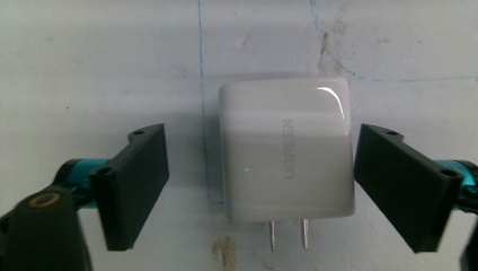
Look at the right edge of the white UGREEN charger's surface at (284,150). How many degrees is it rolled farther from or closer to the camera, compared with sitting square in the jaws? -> 3° closer.
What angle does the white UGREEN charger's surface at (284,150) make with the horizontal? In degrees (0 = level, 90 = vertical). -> 1°.
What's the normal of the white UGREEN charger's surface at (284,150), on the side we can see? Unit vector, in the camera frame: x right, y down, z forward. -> [-0.05, -0.03, -1.00]
